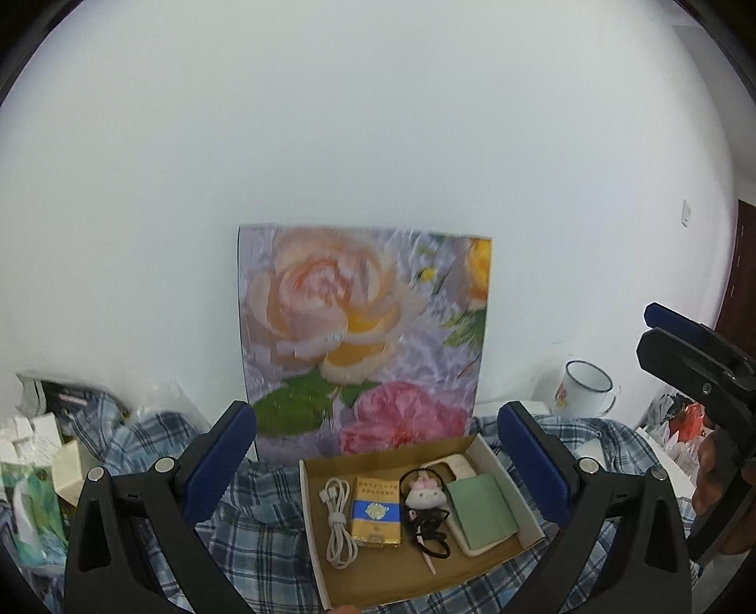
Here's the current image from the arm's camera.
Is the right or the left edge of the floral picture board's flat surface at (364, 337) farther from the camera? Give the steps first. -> Normal (right, down, forward): (0.22, 0.15, -0.96)
Result: right
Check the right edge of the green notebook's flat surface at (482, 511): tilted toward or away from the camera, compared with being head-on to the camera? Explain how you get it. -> Normal (right, down, forward): (0.19, -0.85, -0.49)
Result: away
